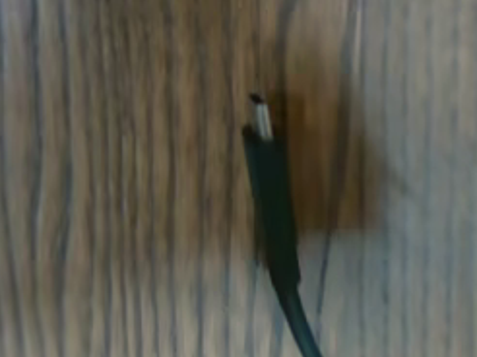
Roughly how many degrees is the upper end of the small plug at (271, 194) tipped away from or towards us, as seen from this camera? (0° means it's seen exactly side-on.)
Towards us by 21 degrees.
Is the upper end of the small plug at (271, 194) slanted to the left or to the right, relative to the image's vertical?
To the left.
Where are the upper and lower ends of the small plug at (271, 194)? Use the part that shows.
(254, 95) and (288, 290)
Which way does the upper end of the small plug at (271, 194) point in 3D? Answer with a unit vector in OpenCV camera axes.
x=-0.17, y=-0.93, z=-0.32
